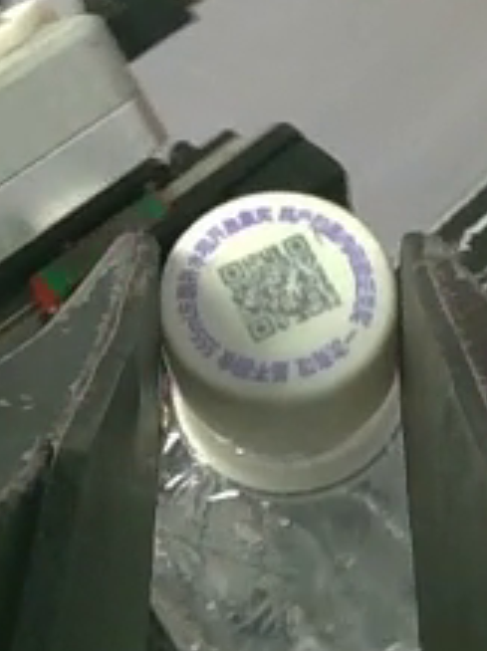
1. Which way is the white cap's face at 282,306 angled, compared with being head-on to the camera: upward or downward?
Up
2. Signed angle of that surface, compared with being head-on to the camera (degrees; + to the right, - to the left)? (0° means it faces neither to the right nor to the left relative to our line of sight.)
0
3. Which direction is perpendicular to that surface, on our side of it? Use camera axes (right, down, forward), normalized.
(-0.02, -0.41, -0.91)
